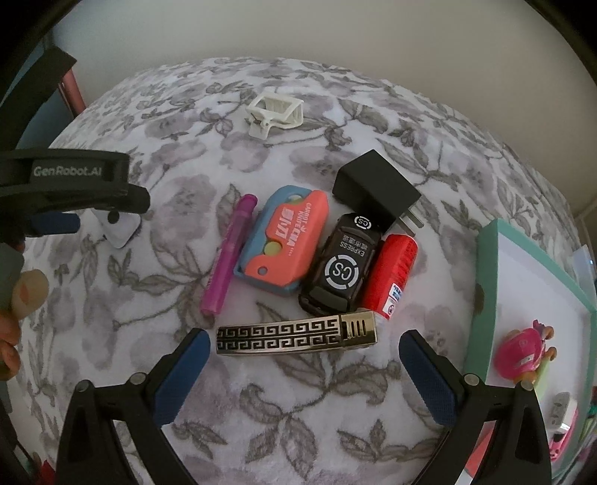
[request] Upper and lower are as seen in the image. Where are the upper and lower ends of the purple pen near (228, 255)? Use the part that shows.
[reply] (252, 194) and (207, 317)
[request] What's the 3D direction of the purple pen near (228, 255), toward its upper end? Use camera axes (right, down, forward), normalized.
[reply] [0.22, -0.86, 0.46]
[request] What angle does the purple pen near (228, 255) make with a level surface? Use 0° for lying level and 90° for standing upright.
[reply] 0 degrees
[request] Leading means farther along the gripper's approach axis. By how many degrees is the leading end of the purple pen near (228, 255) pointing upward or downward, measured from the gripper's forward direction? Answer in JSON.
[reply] {"direction": "up", "degrees": 52}
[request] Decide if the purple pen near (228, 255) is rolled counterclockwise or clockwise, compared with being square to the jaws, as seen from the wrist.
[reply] CW
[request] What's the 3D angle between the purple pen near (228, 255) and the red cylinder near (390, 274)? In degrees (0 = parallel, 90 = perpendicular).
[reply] 17 degrees
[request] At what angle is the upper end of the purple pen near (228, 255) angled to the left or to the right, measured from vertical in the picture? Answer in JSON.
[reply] {"direction": "right", "degrees": 20}
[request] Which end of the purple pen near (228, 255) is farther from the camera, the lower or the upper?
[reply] the upper end
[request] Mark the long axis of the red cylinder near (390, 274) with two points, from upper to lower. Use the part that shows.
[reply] (404, 234) and (373, 312)
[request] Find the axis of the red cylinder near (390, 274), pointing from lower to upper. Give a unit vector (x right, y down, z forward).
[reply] [0.49, -0.80, 0.35]
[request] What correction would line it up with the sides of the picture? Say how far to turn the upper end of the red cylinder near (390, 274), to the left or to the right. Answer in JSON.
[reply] {"turn": "left", "degrees": 22}
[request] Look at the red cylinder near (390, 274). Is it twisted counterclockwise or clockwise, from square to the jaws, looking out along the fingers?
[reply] CW
